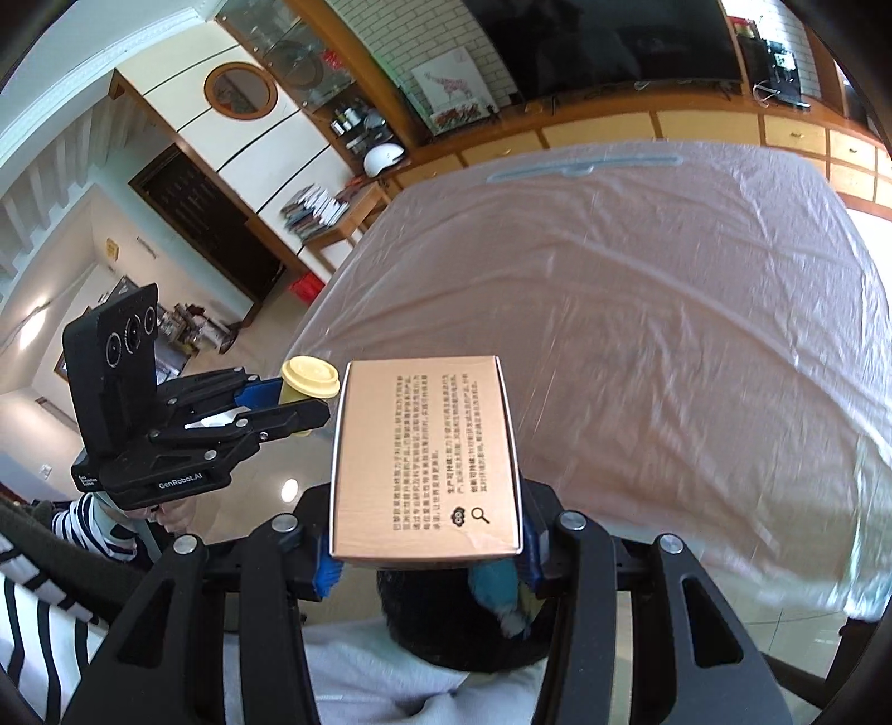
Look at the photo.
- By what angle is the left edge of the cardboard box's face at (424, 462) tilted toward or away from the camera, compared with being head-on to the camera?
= 5° away.
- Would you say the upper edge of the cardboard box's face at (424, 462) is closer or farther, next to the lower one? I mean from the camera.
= Farther.
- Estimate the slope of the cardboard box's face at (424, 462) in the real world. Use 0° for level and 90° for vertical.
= 27°.
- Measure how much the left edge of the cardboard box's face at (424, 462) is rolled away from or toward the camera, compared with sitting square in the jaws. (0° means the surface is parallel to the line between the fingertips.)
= 4° away.
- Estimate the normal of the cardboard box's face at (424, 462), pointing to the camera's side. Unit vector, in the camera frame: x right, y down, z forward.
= [-0.02, -0.61, -0.79]
